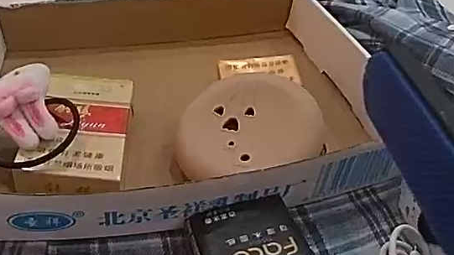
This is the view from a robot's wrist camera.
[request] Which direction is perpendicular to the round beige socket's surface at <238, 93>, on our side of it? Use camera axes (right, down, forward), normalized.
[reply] [-0.09, -0.54, -0.84]
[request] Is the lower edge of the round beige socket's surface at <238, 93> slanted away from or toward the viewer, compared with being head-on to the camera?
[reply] Toward the viewer.
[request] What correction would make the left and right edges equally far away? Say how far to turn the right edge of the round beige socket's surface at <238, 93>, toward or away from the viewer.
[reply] Turn it 5° away from the viewer.
